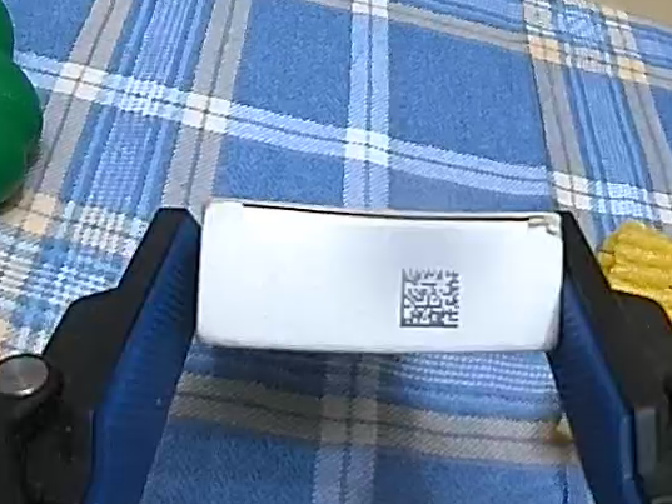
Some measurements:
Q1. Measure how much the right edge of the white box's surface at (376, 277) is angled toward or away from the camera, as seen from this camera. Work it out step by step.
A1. Normal (right, down, forward): x=0.00, y=-0.01, z=-1.00
Result: 3° away from the camera

